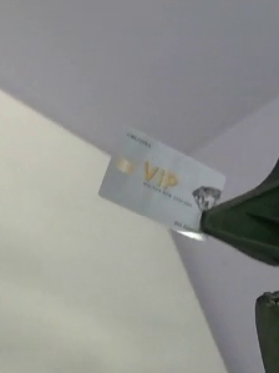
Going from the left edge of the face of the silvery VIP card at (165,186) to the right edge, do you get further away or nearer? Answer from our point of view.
Further away
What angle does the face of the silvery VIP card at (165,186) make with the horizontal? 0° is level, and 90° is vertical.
45 deg
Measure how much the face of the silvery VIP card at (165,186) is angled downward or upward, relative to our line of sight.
Upward by 7 deg
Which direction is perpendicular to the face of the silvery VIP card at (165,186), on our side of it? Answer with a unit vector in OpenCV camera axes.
[0.45, -0.10, -0.89]
